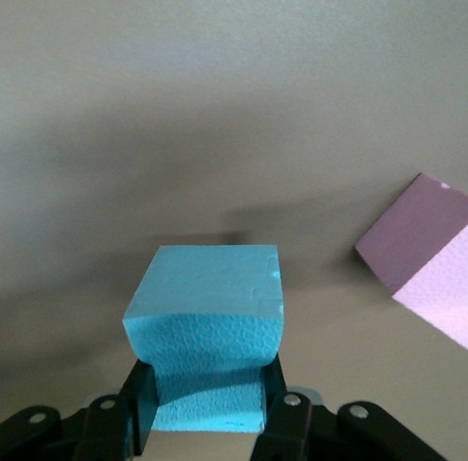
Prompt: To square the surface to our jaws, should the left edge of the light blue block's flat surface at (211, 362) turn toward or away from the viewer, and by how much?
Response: Turn it 3° toward the viewer.

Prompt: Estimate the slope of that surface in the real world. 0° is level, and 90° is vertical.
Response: 5°.

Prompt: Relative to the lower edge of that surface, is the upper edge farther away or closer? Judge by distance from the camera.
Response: Closer.

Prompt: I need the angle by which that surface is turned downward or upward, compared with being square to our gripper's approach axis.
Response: 15° downward.

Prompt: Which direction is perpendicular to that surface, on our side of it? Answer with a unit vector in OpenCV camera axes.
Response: [-0.04, 0.37, -0.93]

